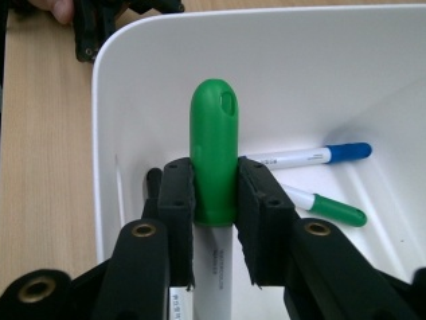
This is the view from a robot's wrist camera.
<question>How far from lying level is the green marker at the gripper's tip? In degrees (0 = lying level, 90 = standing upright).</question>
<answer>27°</answer>
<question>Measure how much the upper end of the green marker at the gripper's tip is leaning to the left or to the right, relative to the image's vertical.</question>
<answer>to the left by 1°</answer>
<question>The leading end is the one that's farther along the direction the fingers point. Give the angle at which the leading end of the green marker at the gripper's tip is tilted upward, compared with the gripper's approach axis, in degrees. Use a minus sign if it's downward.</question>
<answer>74</answer>
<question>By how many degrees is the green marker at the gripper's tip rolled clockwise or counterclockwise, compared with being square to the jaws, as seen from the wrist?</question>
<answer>counterclockwise by 1°</answer>
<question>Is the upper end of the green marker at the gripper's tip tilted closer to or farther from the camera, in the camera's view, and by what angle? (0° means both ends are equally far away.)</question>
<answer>0°</answer>
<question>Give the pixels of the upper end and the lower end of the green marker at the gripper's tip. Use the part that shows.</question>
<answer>[213, 79] and [215, 225]</answer>
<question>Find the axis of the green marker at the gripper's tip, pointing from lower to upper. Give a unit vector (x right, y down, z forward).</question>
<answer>x=-0.02, y=-1.00, z=-0.03</answer>
